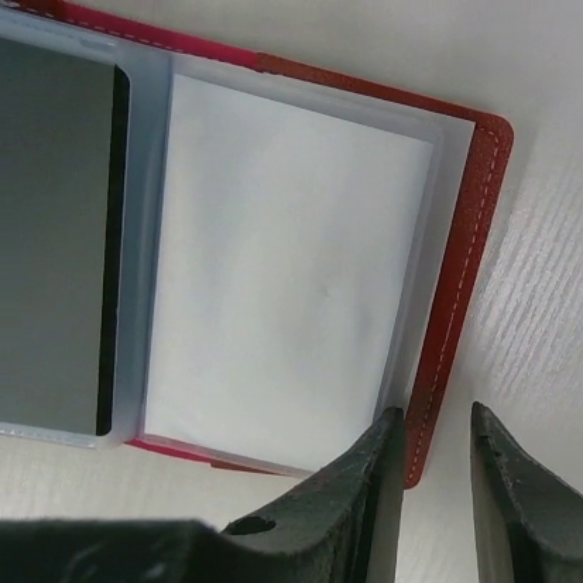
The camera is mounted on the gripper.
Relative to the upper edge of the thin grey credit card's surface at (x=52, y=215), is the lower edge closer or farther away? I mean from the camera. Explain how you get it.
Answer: Normal (right, down, forward): x=-0.16, y=0.25, z=-0.95
Result: Farther away.
